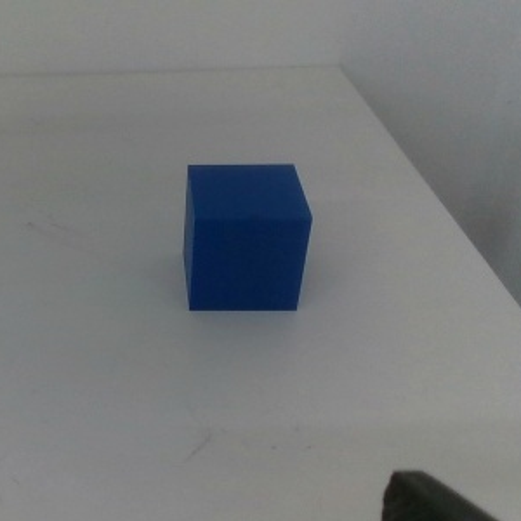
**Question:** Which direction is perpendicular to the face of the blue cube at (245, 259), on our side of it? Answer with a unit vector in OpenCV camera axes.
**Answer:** [0.15, 0.55, -0.82]

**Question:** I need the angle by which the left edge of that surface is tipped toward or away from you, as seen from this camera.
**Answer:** 9° toward

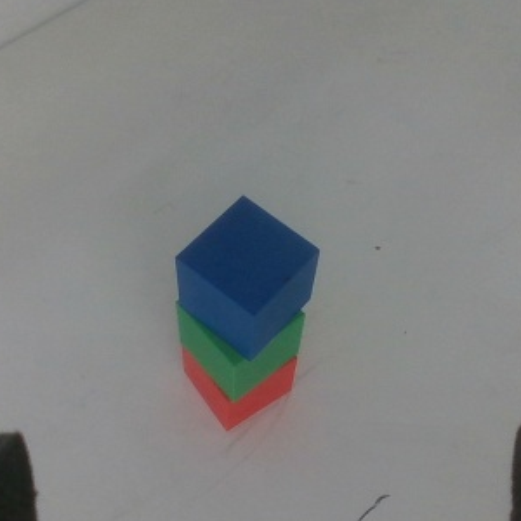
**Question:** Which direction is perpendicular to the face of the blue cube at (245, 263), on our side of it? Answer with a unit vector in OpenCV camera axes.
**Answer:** [-0.01, -0.51, -0.86]

